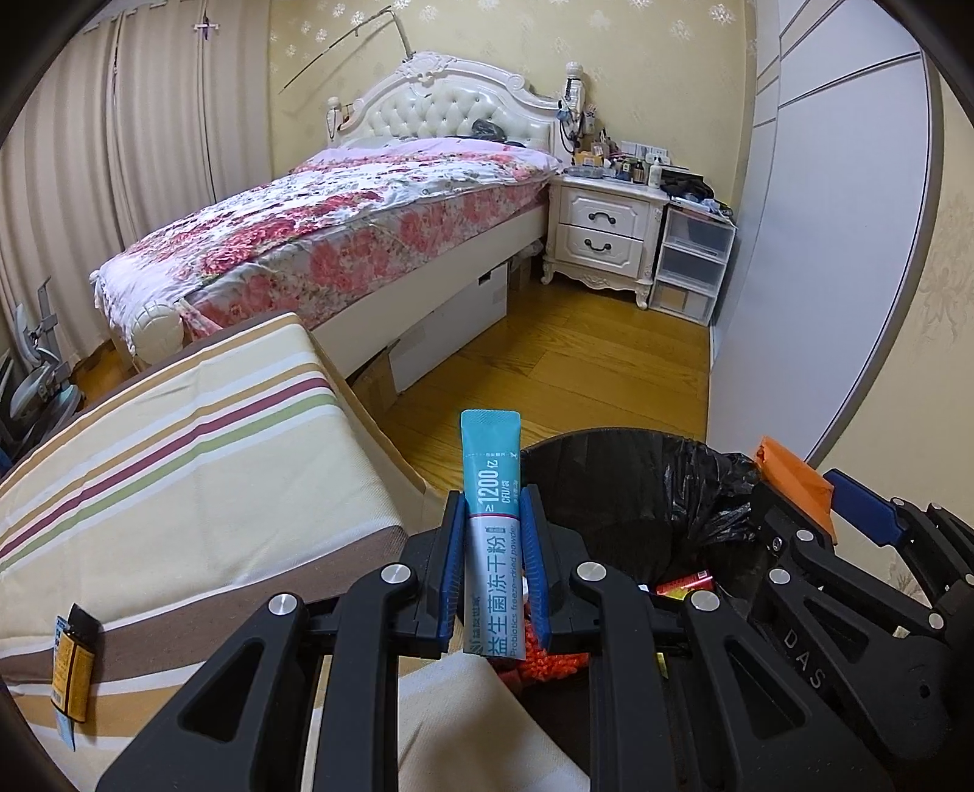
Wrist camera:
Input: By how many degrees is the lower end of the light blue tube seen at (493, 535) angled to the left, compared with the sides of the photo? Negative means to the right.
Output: 0
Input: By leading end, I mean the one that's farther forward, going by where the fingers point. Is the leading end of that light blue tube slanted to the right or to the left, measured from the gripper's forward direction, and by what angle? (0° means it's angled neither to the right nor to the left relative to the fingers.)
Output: 0°.
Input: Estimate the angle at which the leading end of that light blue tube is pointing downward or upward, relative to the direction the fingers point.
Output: 33° up.
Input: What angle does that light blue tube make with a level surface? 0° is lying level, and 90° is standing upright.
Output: 5°.
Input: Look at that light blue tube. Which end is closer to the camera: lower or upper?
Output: Lower.
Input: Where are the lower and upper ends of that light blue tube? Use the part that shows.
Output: (493, 659) and (492, 409)
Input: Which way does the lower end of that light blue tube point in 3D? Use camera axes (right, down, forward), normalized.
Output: (-0.01, 0.72, -0.69)
